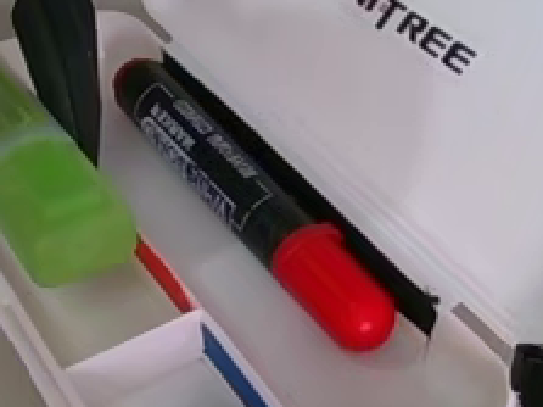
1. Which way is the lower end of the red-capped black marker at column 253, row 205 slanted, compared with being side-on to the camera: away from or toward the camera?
Toward
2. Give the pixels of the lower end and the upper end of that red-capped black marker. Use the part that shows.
column 385, row 341 and column 120, row 69
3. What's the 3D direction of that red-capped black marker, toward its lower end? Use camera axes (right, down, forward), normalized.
(0.57, 0.57, -0.59)
